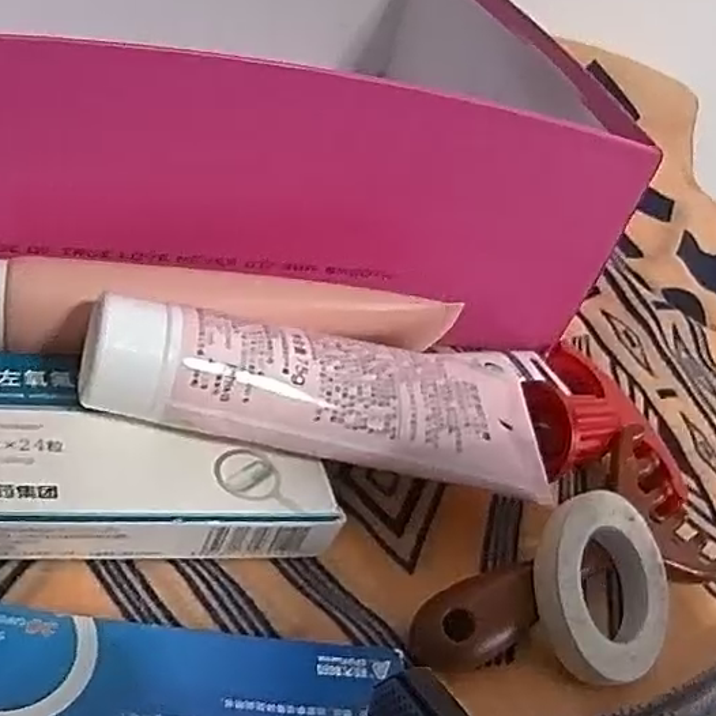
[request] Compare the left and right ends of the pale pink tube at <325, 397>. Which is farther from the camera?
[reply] the right end
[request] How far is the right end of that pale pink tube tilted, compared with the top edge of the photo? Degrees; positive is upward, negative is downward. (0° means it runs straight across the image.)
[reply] -11
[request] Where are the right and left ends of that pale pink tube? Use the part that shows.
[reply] <564, 444> and <83, 355>
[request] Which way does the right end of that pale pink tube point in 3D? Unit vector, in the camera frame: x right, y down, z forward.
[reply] x=0.87, y=0.17, z=0.46
